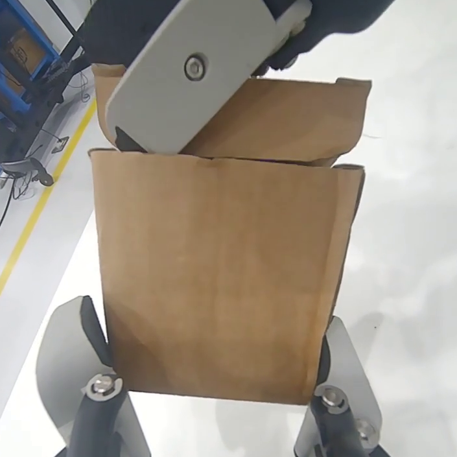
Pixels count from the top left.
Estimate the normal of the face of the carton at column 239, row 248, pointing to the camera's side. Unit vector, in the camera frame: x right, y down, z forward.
x=-0.02, y=0.12, z=-0.99

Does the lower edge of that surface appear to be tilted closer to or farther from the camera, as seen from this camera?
Farther

